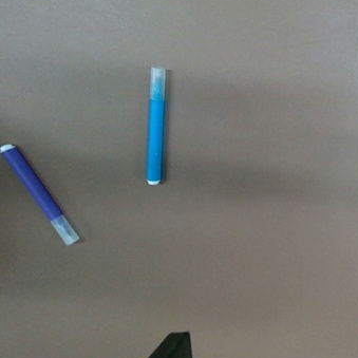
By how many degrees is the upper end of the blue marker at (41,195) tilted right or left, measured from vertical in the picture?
Left by 35 deg
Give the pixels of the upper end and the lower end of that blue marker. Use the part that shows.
(5,144) and (73,242)
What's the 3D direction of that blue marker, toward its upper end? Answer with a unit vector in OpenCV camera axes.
[-0.47, -0.88, -0.08]
